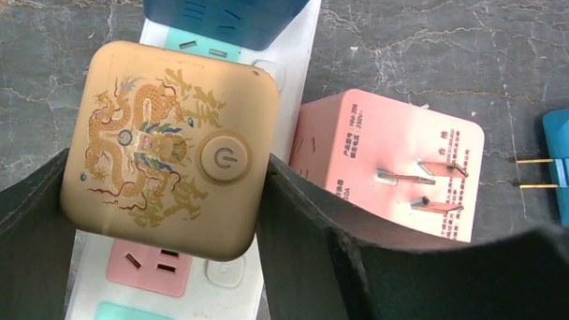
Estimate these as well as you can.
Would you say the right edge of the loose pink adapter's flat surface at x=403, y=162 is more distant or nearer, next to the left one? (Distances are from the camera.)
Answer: More distant
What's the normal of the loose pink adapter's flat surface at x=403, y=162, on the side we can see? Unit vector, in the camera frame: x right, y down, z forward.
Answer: (0.33, -0.03, -0.94)
